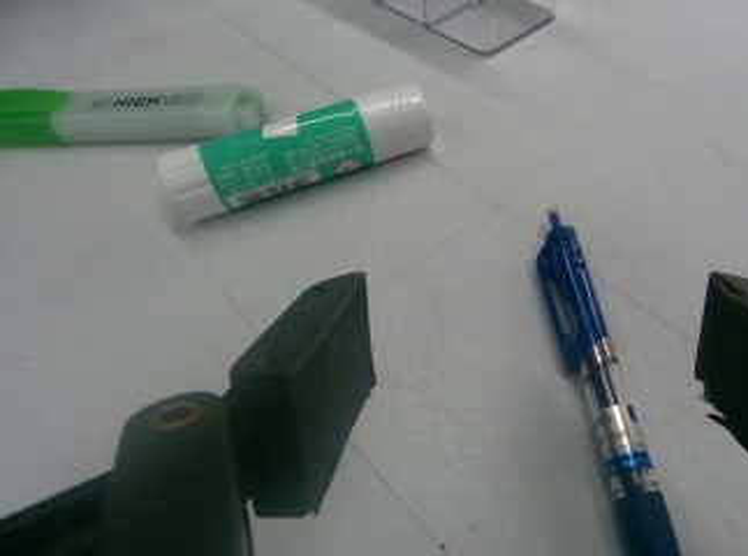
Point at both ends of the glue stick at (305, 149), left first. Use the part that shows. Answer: (168, 195) and (427, 109)
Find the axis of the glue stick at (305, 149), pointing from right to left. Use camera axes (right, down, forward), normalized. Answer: [-0.92, 0.38, -0.04]
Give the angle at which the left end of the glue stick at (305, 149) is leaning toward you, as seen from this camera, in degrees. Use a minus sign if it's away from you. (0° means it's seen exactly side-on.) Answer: 1
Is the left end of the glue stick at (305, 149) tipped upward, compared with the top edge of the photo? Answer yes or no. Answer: No.
